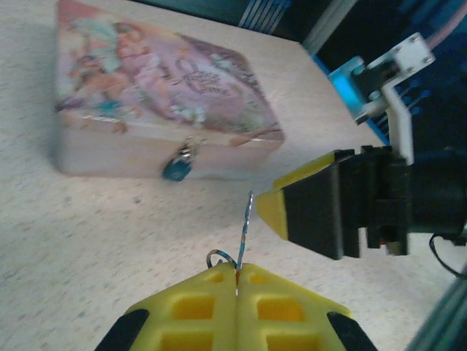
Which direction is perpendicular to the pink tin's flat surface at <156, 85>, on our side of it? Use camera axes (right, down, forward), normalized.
x=0.47, y=-0.56, z=-0.68
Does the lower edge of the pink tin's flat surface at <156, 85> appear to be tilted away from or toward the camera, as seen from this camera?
Toward.
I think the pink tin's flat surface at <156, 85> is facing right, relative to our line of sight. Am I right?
Yes.
